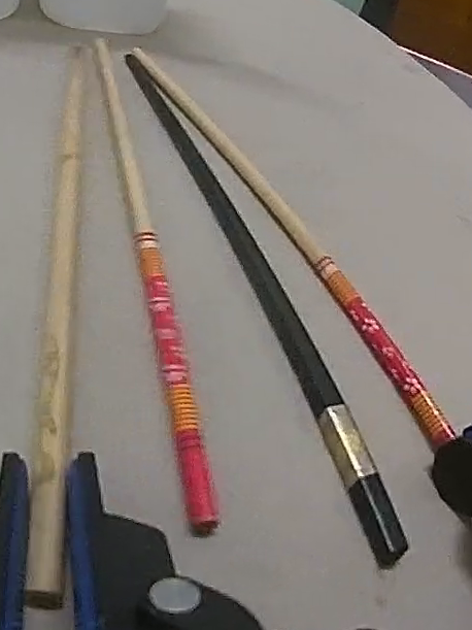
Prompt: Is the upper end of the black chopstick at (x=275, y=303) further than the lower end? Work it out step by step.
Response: Ends: upper (x=127, y=56); lower (x=396, y=563)
Axis, lower to upper (right, down, forward): (-0.35, -0.73, 0.59)
Result: yes

